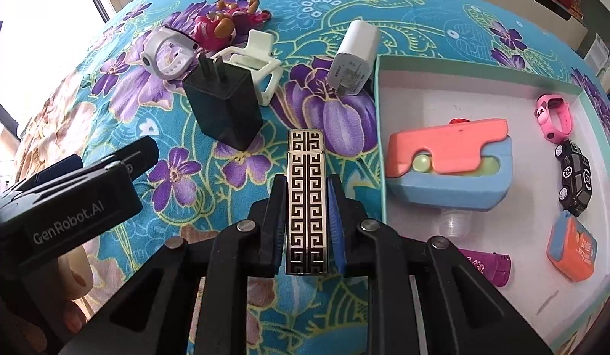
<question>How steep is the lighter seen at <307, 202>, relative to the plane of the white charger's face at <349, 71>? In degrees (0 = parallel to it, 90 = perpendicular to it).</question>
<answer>66°.</answer>
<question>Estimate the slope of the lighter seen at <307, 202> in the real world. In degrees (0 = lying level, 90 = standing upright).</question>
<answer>6°.</answer>
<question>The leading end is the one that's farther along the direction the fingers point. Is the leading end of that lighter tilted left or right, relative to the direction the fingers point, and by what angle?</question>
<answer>0°.</answer>
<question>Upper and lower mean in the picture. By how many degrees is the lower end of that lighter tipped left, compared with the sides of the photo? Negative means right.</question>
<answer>0</answer>
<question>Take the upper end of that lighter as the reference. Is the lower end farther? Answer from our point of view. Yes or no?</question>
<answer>No.</answer>
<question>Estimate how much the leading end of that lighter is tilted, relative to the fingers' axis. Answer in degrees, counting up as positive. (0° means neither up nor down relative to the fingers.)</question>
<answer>35</answer>
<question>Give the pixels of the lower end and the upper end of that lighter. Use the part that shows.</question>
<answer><307, 275> and <307, 129></answer>
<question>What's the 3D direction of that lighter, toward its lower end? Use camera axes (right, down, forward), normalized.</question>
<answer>[0.00, 0.90, -0.44]</answer>
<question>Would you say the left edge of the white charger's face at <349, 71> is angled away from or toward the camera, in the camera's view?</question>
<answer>Away.</answer>
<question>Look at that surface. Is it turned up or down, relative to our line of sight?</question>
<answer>Down.</answer>
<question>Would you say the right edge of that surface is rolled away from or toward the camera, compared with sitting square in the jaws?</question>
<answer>Toward.</answer>
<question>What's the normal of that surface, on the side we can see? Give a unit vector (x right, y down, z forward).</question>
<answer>[-0.39, 0.86, -0.32]</answer>
